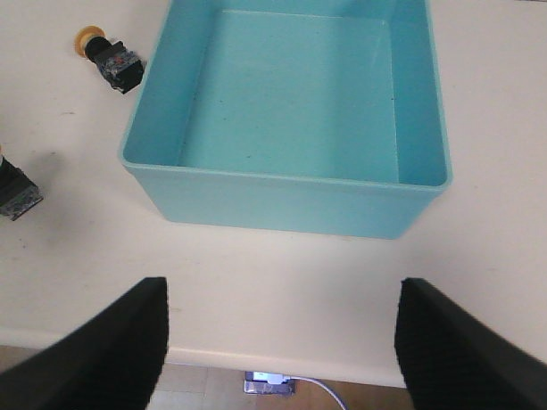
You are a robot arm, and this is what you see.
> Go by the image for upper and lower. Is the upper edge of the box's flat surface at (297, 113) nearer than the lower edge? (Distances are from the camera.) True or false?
false
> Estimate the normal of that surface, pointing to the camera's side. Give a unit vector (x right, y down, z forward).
(0.00, -0.48, -0.88)
